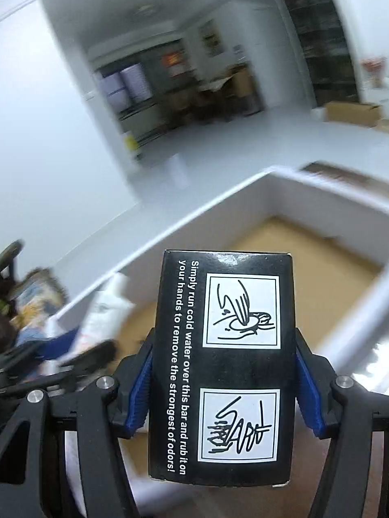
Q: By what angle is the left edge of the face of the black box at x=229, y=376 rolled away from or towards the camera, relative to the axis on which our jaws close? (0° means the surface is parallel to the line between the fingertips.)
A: 1° away
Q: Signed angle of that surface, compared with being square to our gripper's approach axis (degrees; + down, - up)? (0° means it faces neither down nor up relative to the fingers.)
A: -40
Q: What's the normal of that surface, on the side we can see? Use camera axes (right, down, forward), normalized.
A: x=-0.12, y=-0.47, z=-0.88
